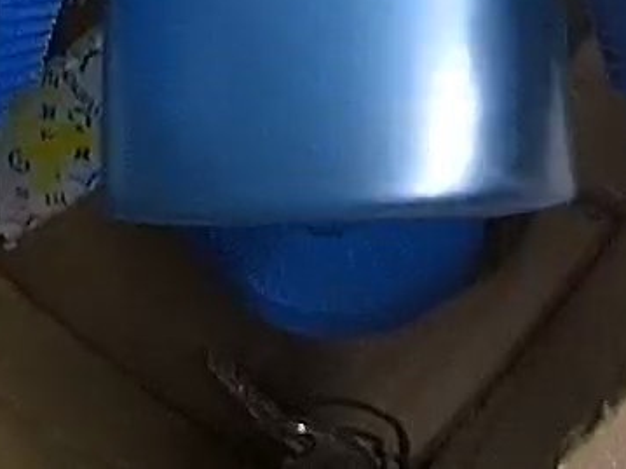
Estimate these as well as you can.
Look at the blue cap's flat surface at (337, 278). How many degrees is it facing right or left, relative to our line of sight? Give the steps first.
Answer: Normal (right, down, forward): x=-0.19, y=0.27, z=-0.94
Result: Left by 10°
